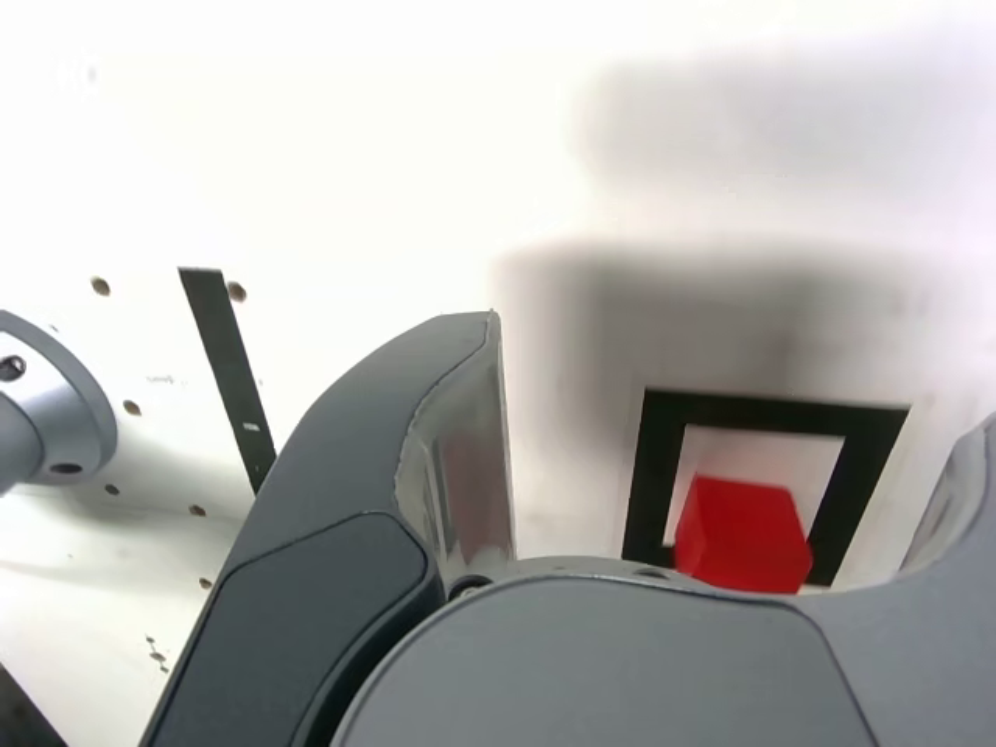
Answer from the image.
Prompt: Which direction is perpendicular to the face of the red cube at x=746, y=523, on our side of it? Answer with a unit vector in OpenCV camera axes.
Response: (0.04, -0.84, -0.55)

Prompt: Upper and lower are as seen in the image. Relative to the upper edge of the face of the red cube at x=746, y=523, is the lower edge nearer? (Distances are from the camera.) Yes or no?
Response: Yes

